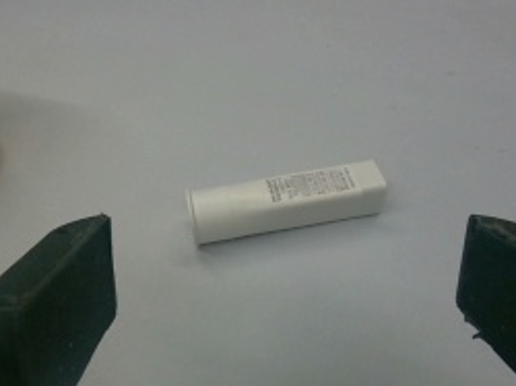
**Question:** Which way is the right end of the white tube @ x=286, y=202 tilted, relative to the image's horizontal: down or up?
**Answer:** Up

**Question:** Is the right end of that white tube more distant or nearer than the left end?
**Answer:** More distant

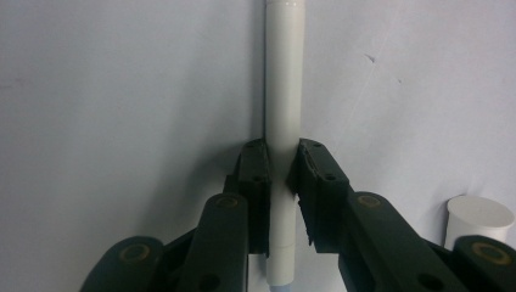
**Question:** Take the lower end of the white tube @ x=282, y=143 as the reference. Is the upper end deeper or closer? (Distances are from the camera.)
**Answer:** Closer

